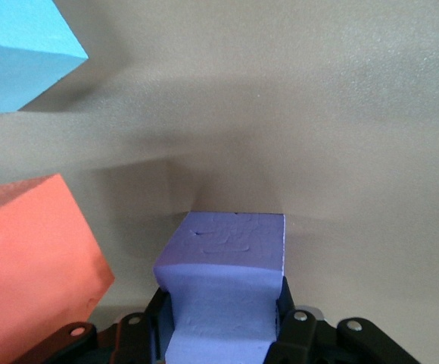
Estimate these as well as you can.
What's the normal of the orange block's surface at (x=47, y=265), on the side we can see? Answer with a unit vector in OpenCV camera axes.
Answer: x=0.95, y=-0.23, z=-0.22
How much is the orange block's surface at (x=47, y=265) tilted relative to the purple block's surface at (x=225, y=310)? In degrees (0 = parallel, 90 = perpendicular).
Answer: 88 deg
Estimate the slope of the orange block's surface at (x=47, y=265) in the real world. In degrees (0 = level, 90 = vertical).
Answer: 87 deg
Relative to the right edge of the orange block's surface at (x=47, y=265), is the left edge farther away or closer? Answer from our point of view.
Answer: closer
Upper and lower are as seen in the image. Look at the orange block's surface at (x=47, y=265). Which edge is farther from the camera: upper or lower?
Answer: the upper edge
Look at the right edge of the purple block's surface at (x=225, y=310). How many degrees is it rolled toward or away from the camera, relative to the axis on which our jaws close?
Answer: 6 deg toward the camera
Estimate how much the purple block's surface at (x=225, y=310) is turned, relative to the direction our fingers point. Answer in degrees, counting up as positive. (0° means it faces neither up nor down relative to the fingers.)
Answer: -10
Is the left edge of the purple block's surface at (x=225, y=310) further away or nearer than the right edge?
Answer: further away
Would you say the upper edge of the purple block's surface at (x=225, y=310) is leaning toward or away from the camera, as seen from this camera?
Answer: toward the camera
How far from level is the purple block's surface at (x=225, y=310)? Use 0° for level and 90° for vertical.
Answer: 1 deg
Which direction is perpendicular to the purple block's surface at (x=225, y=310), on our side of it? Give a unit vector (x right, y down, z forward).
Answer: x=-0.18, y=0.29, z=-0.94
